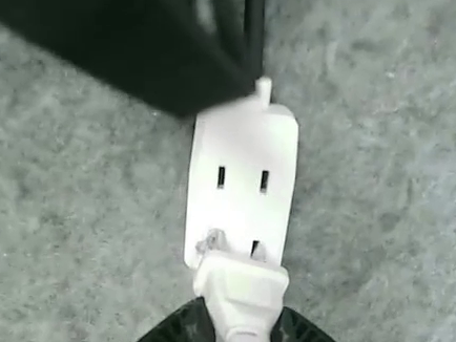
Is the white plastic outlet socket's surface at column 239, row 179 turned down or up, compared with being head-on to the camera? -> down
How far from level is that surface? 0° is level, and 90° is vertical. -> 4 degrees
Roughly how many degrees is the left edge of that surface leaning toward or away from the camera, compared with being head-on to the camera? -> 2 degrees toward the camera
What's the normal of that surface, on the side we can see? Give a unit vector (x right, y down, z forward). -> [0.01, 0.25, -0.97]
